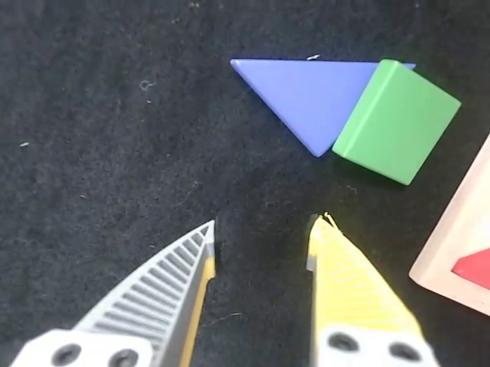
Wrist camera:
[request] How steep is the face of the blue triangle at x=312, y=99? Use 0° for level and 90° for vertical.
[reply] 2°
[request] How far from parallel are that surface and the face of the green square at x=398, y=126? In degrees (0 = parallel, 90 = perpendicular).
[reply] 8°
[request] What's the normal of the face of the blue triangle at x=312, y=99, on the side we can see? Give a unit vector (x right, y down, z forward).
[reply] [0.00, 0.23, -0.97]
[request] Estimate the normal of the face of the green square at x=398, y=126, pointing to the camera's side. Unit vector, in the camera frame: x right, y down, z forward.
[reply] [0.12, 0.30, -0.95]
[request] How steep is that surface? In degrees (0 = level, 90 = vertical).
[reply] 7°
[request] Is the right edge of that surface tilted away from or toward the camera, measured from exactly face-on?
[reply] away
